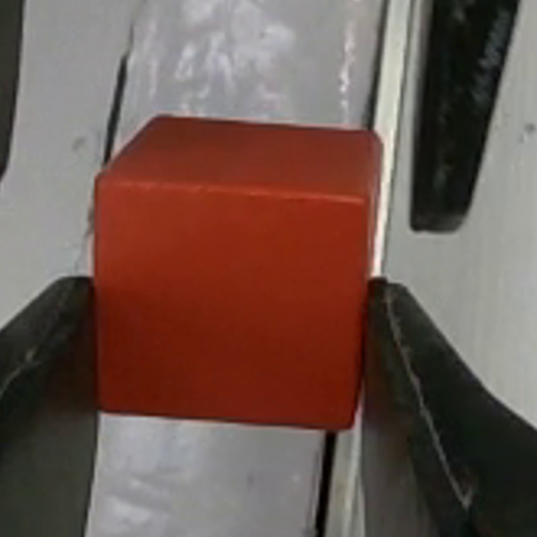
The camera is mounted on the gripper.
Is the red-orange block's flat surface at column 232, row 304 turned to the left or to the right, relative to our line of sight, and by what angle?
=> 9° left
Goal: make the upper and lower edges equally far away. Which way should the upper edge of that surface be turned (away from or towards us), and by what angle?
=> Turn it 22° away from us
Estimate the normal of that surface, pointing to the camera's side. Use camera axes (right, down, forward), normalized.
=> (-0.13, 0.35, -0.93)
